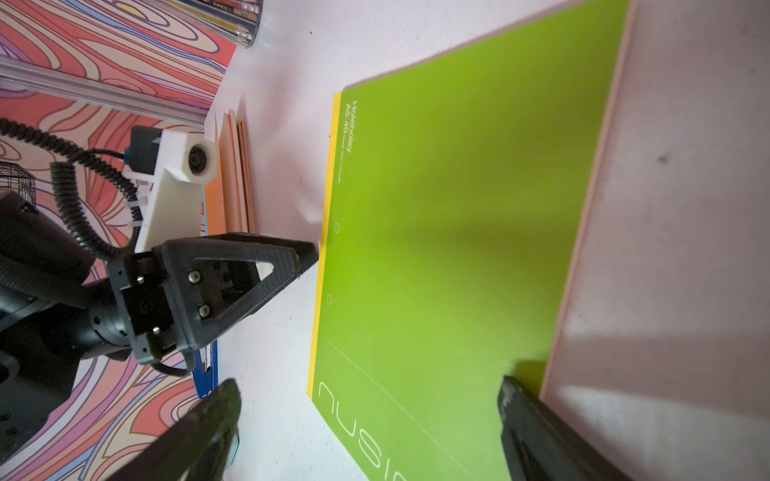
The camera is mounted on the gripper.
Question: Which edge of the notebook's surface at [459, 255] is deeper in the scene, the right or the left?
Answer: left

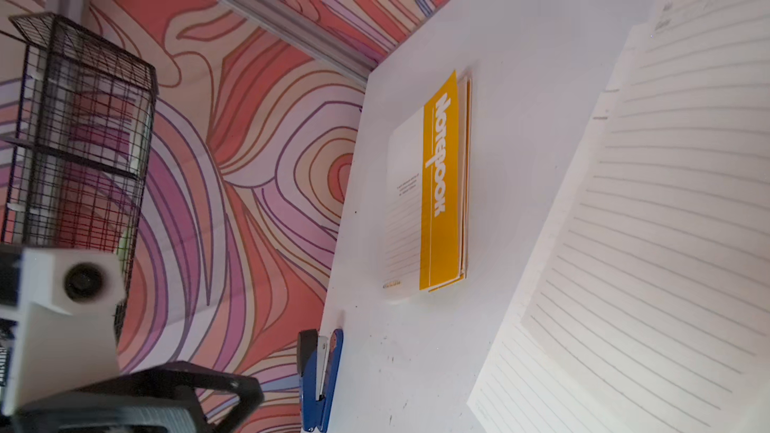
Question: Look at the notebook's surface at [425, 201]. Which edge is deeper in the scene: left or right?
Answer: left

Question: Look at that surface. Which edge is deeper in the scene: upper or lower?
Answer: upper

